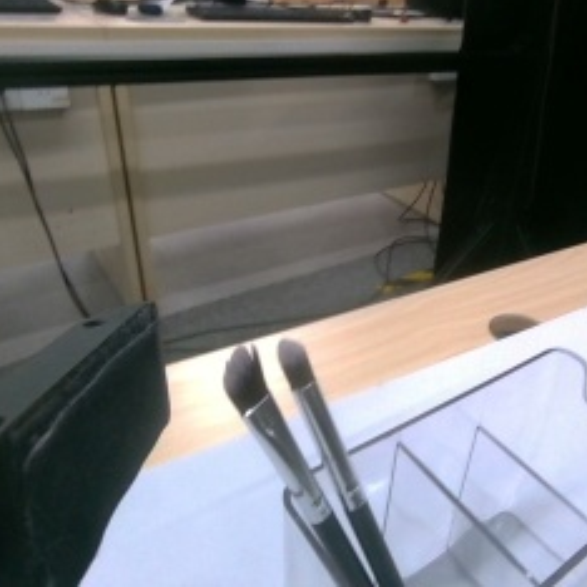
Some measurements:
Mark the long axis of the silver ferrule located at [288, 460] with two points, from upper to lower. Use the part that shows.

[256, 403] and [321, 520]

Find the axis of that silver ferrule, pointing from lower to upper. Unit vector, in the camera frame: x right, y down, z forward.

x=-0.42, y=-0.87, z=-0.26

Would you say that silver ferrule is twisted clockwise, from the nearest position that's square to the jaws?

No

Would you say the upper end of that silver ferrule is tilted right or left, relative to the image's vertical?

Left

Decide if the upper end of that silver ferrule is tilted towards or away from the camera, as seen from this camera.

Towards

